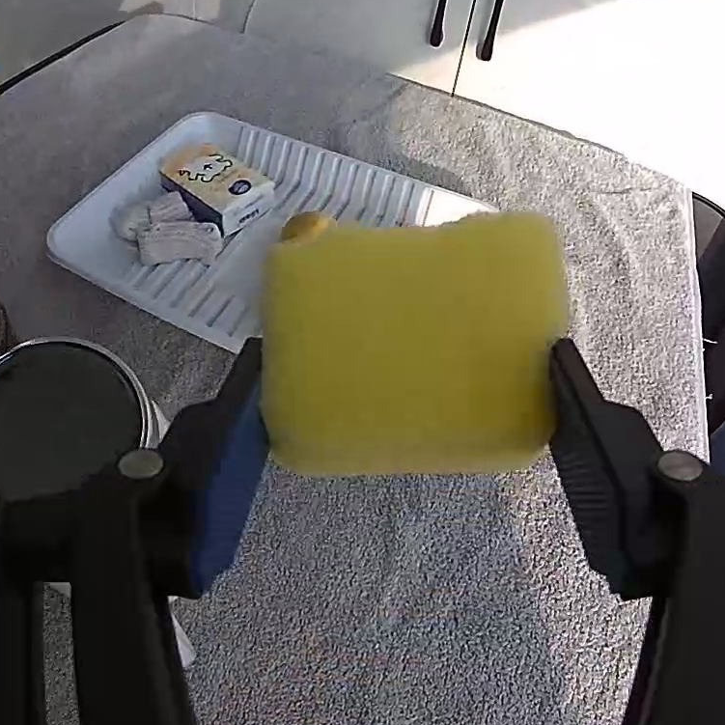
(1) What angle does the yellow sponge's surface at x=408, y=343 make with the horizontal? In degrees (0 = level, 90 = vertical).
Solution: 22°
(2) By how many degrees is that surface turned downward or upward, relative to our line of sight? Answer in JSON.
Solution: {"direction": "up", "degrees": 16}
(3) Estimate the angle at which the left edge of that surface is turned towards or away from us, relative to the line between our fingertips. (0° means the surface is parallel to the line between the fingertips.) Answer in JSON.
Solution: {"direction": "towards", "degrees": 2}
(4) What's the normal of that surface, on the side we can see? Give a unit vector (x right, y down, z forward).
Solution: [-0.03, -0.25, -0.97]
